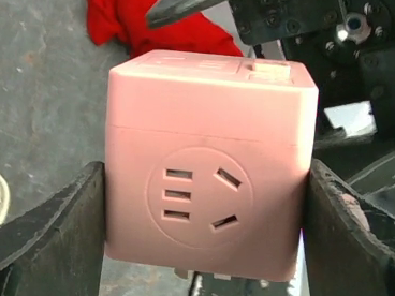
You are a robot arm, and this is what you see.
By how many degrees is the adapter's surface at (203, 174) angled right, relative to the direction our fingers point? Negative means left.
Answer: -7
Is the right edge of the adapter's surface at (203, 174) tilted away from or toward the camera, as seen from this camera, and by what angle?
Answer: toward by 6 degrees
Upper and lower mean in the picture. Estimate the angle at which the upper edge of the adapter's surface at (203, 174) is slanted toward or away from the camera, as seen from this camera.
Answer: toward by 19 degrees
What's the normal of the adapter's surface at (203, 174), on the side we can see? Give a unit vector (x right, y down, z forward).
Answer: (-0.12, 0.27, -0.96)
